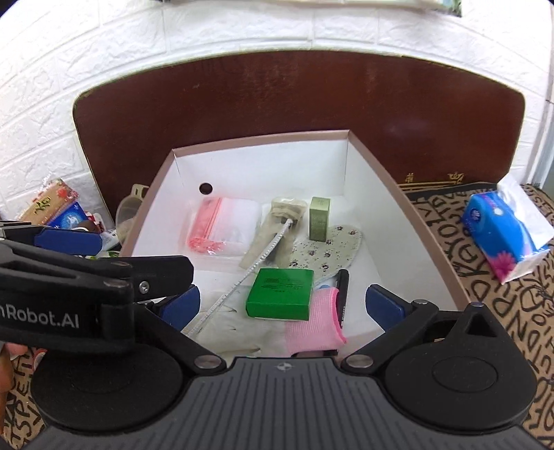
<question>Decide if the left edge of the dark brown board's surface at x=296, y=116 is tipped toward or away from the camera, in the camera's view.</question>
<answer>toward</answer>
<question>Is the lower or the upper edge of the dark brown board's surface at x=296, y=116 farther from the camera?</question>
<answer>lower</answer>
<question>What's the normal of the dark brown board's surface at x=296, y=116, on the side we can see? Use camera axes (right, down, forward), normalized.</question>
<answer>x=0.10, y=0.61, z=-0.78</answer>
